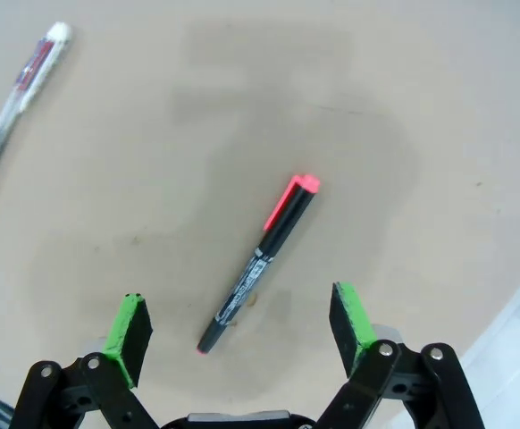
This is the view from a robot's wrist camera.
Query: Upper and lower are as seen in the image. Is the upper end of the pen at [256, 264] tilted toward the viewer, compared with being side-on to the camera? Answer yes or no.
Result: Yes.
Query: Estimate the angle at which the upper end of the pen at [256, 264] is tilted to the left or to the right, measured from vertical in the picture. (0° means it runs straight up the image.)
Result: 31 degrees right.
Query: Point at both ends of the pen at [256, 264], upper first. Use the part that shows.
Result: [309, 173] and [201, 352]
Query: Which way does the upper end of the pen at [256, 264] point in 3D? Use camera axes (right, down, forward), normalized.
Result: [0.46, -0.83, -0.31]
